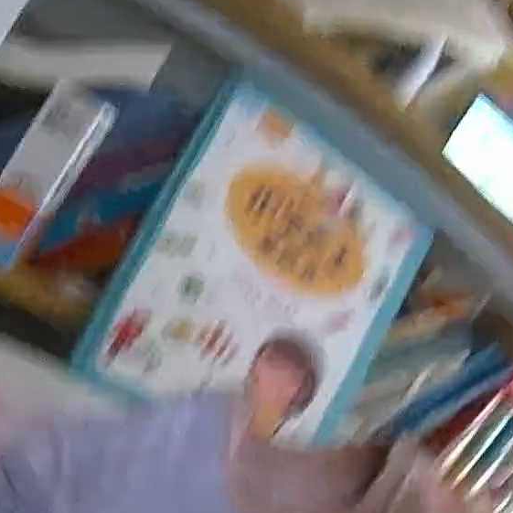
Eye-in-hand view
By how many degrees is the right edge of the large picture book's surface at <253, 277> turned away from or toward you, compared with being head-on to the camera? away from me by 29 degrees
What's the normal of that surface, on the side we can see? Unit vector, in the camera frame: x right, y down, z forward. [0.48, 0.02, -0.88]
